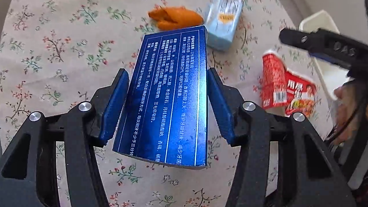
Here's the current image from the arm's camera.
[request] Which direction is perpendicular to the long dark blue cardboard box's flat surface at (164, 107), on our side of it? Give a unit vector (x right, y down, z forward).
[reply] (-0.24, -0.50, -0.83)
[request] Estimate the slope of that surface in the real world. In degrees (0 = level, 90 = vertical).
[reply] 37°
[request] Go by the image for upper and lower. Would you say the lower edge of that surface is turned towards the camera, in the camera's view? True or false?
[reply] True
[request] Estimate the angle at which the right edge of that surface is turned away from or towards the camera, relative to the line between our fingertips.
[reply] 18° towards
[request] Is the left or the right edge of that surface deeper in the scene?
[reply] Left
